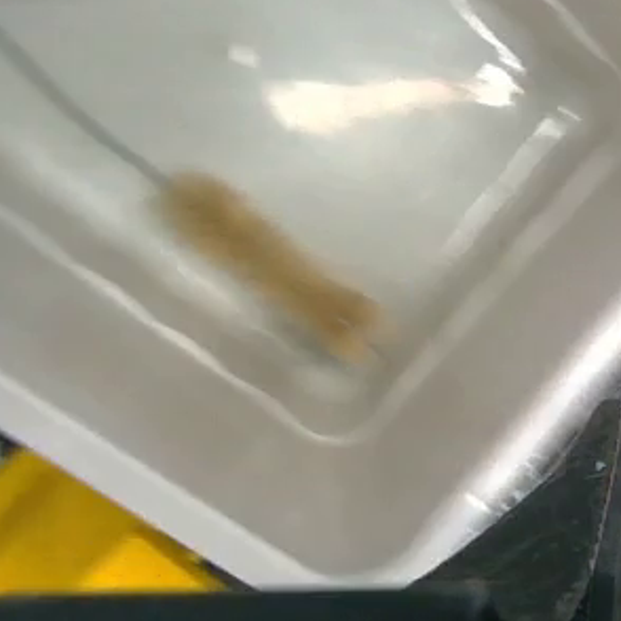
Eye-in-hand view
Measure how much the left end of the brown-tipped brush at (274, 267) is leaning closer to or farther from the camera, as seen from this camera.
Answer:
closer by 2 degrees
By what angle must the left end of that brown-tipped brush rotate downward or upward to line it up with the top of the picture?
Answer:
turn it down by 38 degrees
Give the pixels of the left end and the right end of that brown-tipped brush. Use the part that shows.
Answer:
(166, 181) and (374, 346)
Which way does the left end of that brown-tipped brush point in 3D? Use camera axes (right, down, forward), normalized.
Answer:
[-0.77, -0.64, -0.09]
